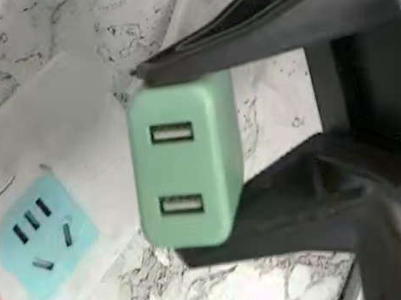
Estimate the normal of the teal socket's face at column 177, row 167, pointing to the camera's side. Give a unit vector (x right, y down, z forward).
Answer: [-0.12, 0.33, -0.93]
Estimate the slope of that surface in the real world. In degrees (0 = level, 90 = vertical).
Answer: 46°.
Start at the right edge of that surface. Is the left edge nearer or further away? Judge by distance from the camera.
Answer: Further away.
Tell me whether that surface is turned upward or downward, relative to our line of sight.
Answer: Downward.
